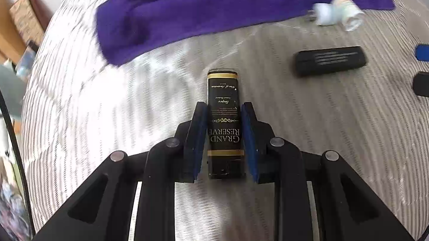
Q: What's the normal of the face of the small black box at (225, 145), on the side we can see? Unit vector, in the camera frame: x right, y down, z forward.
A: (-0.05, -0.18, -0.98)
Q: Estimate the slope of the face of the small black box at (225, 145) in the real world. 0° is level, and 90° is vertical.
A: 4 deg.
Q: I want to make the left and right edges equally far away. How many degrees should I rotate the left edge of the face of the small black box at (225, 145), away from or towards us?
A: 0 deg.
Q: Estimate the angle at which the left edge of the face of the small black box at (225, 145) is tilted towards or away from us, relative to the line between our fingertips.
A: Away by 1 deg.
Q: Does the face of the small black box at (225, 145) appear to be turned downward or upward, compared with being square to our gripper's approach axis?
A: Up.
